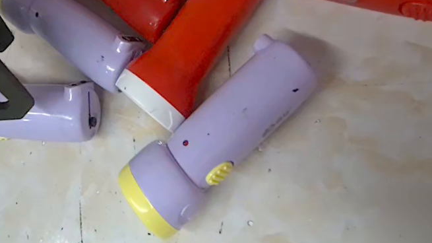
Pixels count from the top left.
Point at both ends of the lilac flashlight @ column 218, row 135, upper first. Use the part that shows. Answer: column 297, row 53 and column 139, row 217
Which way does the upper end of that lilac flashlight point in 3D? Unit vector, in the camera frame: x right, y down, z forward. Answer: [0.72, -0.70, 0.03]
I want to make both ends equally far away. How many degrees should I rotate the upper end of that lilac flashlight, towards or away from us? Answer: Turn it towards us by 1°
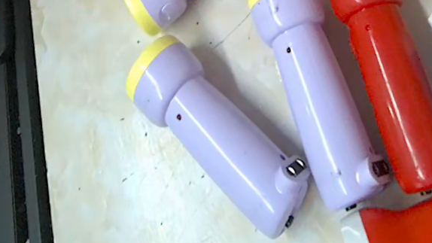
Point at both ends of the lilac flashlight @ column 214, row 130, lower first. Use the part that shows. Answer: column 294, row 217 and column 142, row 53
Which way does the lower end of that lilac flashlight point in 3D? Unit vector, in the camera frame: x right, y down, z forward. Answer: [0.71, 0.63, -0.32]
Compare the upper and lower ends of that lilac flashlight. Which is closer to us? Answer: Lower
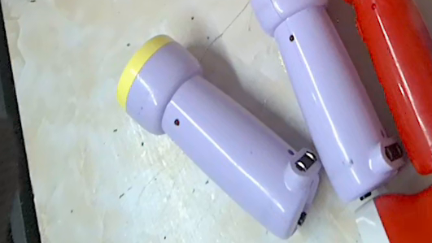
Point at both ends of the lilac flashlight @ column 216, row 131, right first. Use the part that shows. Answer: column 306, row 213 and column 133, row 56
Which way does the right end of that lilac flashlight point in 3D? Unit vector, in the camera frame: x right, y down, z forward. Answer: [0.75, 0.58, -0.32]
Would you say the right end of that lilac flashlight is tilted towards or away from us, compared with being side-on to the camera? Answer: Towards
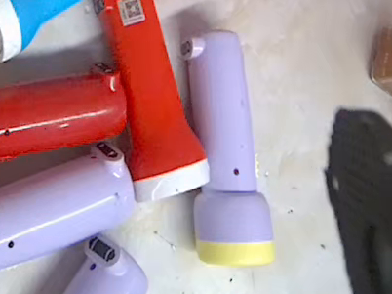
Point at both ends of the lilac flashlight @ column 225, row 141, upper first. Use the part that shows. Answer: column 215, row 31 and column 237, row 266
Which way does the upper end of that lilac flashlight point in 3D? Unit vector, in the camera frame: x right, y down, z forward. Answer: [-0.04, -1.00, 0.06]
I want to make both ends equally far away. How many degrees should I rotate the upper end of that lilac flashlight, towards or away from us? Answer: Turn it towards us by 4°
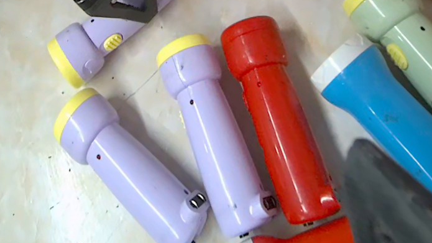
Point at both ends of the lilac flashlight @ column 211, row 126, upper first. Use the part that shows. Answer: column 180, row 38 and column 249, row 232
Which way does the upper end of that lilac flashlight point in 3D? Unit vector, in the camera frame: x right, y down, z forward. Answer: [-0.35, -0.92, 0.18]
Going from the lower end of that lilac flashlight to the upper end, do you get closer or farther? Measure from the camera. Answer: Farther
